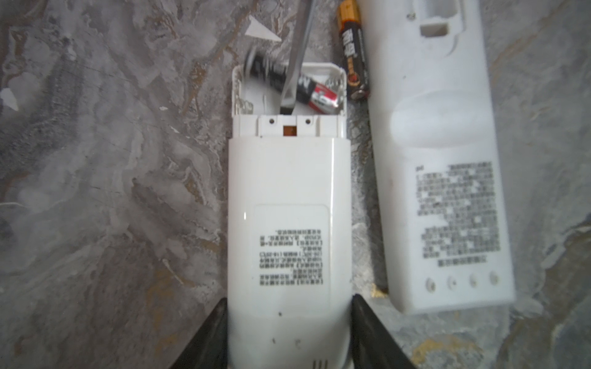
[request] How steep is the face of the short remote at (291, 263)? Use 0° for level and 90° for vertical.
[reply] 2°
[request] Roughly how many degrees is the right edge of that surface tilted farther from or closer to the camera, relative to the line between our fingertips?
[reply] 2° farther from the camera
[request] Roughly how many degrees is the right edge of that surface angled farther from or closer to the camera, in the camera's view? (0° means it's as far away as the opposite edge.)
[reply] 3° farther from the camera
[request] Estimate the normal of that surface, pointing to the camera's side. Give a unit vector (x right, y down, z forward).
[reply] x=0.07, y=-0.08, z=-0.99
